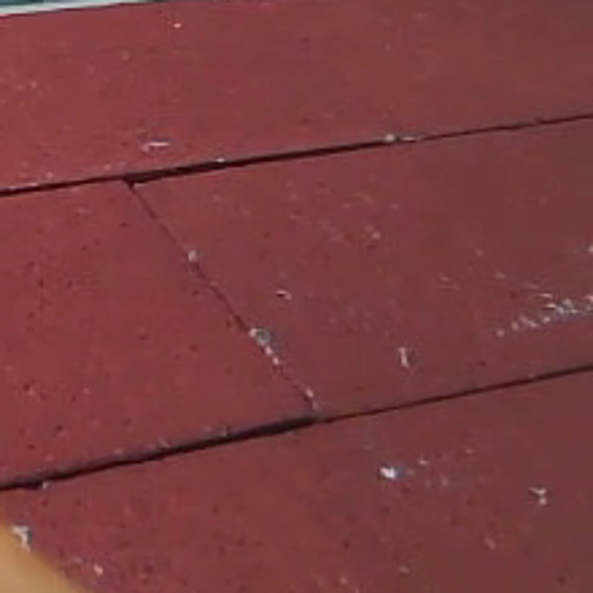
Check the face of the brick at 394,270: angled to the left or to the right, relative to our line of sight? Right
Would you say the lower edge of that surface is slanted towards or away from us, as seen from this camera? Towards
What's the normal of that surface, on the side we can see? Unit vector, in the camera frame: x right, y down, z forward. x=0.28, y=-0.74, z=-0.62
